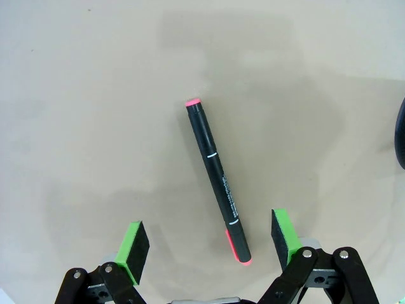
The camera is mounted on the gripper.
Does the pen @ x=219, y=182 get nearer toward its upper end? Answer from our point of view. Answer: Yep
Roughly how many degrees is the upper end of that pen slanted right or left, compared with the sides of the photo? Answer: Left by 18 degrees
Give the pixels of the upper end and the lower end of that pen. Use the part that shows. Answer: x=192, y=99 and x=246, y=265
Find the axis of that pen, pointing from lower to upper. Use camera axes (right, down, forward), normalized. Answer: x=-0.30, y=-0.90, z=-0.31
